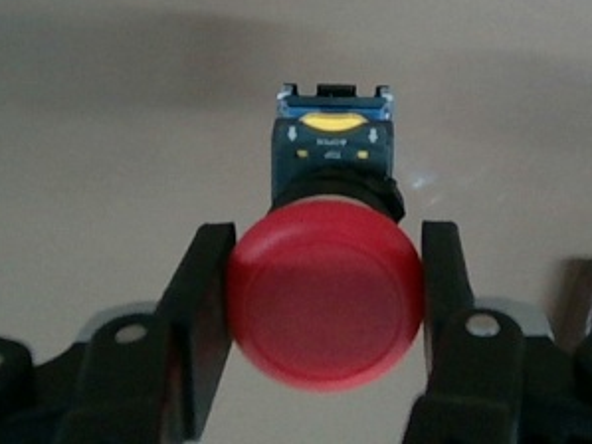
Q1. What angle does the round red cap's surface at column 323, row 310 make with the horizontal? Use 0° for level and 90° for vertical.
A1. 5°

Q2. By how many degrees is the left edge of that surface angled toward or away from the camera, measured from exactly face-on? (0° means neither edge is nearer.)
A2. away from the camera by 3°

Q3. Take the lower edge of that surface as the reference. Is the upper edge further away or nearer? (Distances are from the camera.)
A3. nearer

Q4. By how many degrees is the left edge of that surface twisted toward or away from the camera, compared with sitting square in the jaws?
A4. toward the camera by 1°

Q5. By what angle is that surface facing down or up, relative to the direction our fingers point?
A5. down by 4°

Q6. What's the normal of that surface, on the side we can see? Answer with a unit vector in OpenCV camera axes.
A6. x=-0.08, y=0.44, z=-0.89

